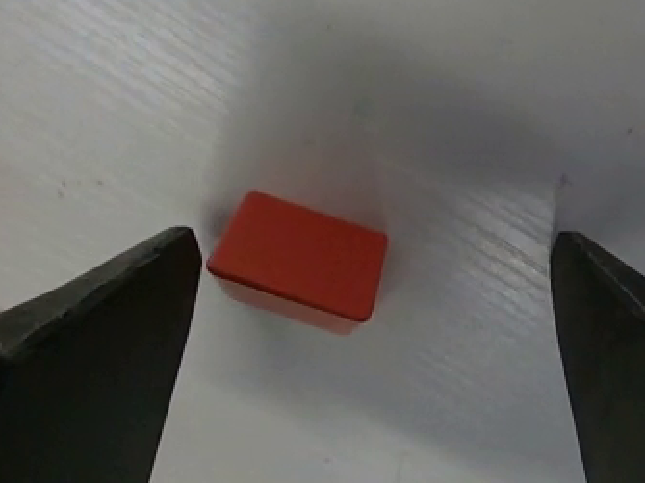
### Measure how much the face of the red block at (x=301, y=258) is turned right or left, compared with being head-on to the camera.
Right by 11 deg

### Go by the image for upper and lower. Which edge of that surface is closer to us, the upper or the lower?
Lower

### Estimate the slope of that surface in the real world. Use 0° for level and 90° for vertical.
71 deg

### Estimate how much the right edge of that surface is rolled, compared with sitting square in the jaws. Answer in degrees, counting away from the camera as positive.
15

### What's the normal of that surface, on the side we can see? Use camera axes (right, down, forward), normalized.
(0.18, -0.55, -0.82)

